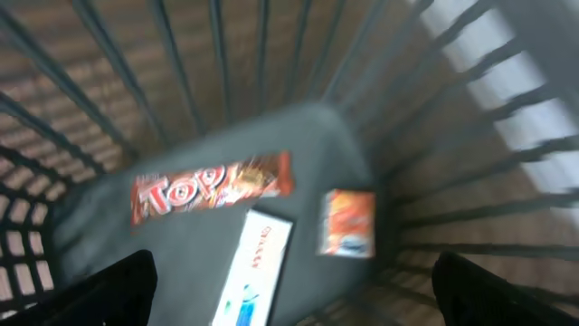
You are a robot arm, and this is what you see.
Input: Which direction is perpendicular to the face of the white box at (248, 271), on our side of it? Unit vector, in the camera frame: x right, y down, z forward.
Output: [-0.08, -0.43, -0.90]
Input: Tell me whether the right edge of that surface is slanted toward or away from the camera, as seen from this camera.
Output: Toward.
